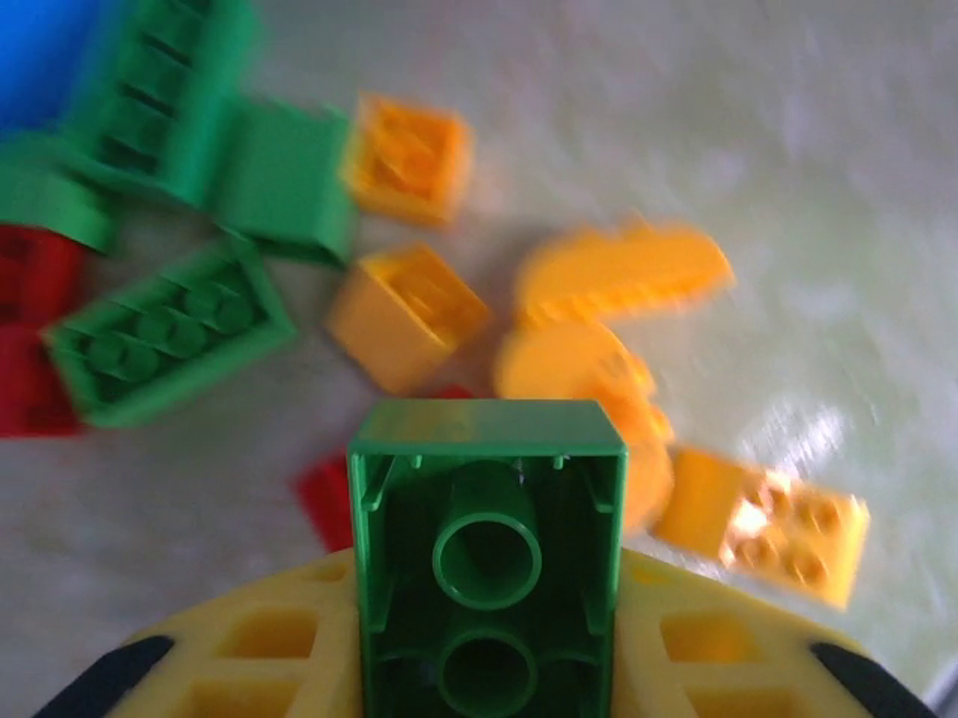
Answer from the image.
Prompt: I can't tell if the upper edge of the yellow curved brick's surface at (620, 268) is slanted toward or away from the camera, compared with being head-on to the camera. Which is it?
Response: away

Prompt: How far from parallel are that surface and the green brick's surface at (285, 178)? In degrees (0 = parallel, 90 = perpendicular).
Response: 2 degrees

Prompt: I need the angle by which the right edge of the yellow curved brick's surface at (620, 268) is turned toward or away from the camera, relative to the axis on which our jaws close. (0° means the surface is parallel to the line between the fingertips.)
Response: 1 degree away

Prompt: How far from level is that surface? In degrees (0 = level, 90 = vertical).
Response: 2 degrees

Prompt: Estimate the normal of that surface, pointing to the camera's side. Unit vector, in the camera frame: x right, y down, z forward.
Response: [0.00, -0.14, -0.99]

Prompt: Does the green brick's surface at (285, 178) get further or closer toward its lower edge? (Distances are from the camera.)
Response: closer

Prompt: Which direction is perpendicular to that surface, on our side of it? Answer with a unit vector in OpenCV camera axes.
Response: [0.02, -0.12, -0.99]

